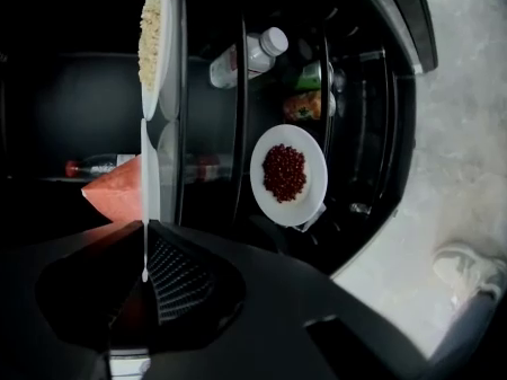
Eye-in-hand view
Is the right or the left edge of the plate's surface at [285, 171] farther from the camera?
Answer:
Left
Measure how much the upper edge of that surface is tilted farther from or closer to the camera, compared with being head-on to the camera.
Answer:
7 degrees closer
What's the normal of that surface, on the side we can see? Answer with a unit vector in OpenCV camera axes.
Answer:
(-0.73, 0.13, -0.67)
